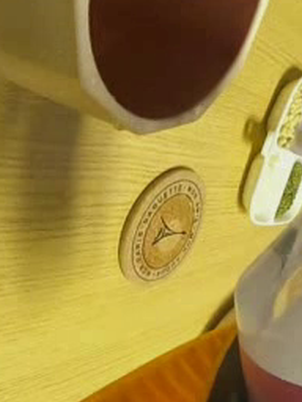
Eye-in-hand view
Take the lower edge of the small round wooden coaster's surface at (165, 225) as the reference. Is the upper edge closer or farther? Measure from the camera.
Closer

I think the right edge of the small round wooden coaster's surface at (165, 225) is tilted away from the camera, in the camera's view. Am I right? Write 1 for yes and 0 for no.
1

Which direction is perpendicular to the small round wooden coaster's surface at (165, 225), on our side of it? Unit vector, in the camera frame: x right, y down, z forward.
x=0.79, y=0.27, z=-0.56

